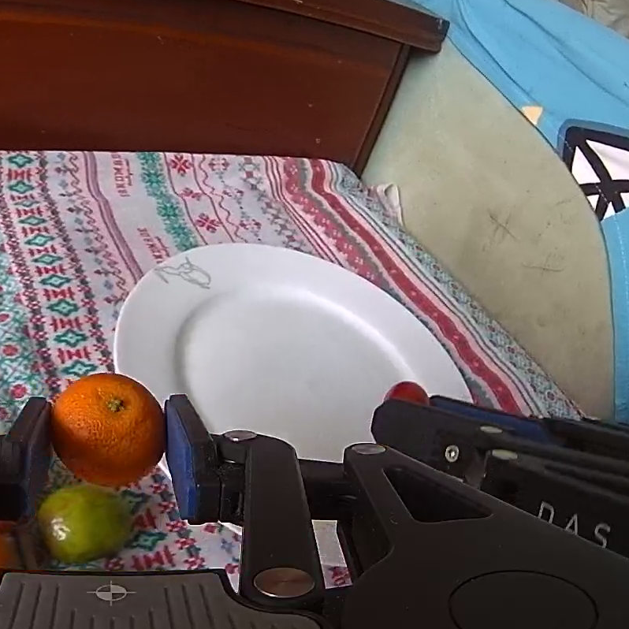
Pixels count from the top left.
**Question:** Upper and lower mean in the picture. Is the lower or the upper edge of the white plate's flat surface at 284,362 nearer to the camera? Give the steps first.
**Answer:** Normal (right, down, forward): (0.41, -0.70, -0.58)
Result: The lower edge.

